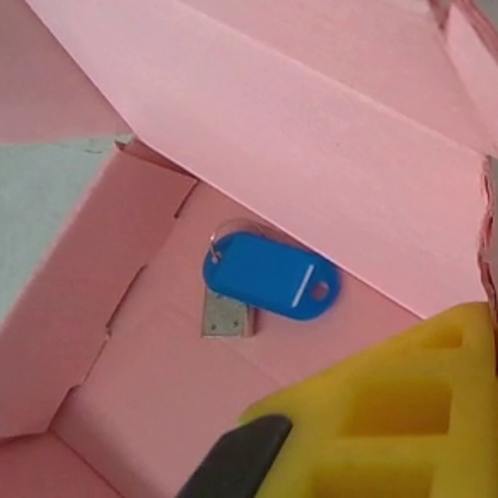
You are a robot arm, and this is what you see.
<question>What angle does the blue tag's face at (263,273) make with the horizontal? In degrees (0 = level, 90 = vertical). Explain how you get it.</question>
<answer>Normal (right, down, forward): x=-0.41, y=-0.17, z=-0.89
Up: x=-0.52, y=-0.09, z=-0.85
Result: 8 degrees.</answer>
